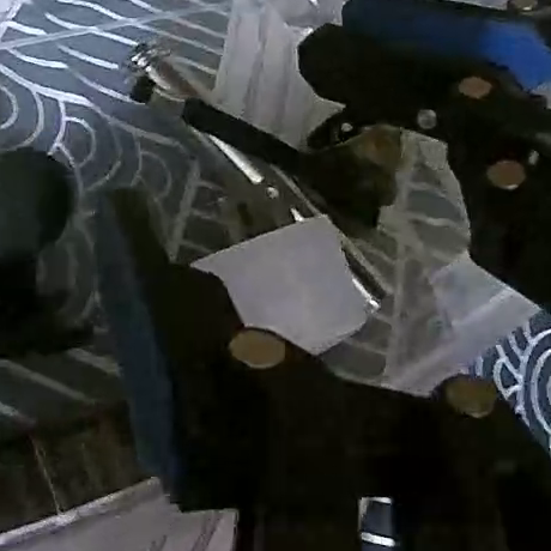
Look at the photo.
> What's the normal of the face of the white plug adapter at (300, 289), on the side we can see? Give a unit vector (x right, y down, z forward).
(0.33, -0.37, -0.87)
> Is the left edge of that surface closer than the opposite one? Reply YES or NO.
YES
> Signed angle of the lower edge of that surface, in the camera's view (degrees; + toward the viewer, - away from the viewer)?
22
